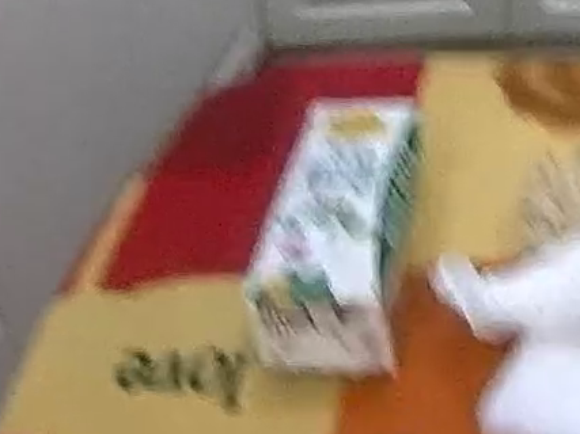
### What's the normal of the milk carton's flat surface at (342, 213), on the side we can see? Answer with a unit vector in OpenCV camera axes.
[-0.19, -0.78, -0.59]

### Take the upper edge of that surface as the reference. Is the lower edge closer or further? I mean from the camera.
Closer

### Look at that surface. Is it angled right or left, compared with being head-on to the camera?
Left

